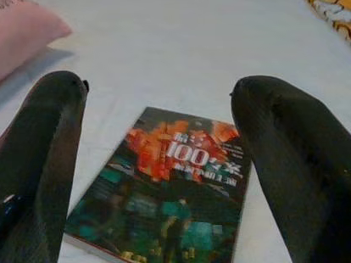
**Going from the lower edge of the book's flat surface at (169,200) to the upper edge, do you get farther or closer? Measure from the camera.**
farther

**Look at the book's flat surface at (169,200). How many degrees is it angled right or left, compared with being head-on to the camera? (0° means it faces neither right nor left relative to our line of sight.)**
right by 5°

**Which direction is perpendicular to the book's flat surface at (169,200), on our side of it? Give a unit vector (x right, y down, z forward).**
(0.07, -0.75, -0.66)

